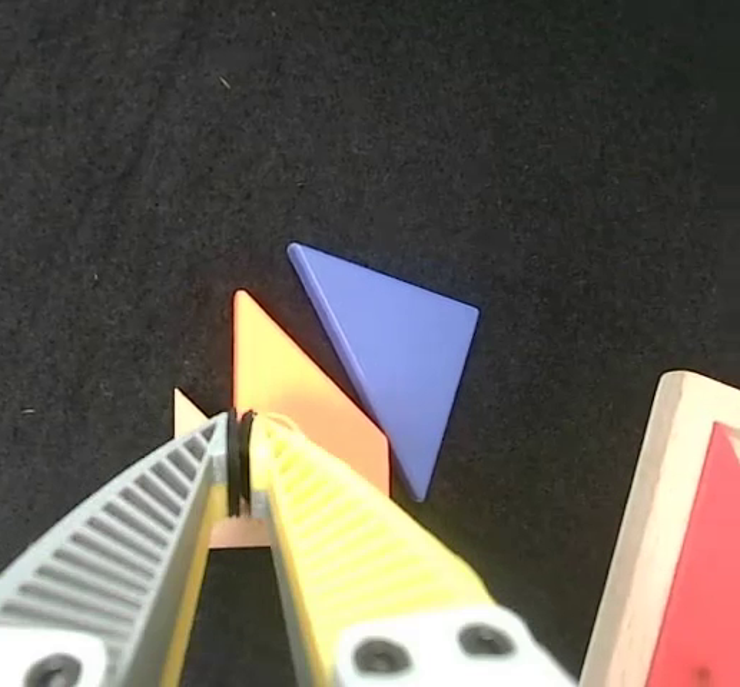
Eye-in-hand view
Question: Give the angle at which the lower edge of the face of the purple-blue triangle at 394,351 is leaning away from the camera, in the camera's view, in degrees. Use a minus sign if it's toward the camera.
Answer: -5

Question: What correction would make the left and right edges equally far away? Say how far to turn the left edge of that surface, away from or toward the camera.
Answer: turn it 16° away from the camera

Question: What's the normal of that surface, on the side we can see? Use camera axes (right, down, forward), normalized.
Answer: (0.25, -0.09, -0.96)

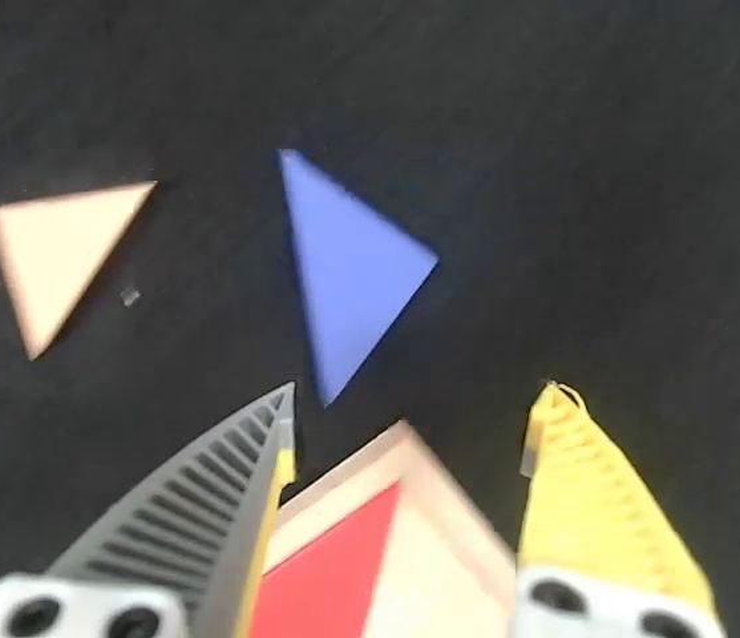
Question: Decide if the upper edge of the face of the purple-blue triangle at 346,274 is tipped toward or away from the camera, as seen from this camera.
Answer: toward

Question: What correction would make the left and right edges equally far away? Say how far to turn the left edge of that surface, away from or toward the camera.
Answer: turn it 11° away from the camera

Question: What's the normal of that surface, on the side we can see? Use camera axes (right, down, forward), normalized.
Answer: (0.23, 0.32, -0.92)

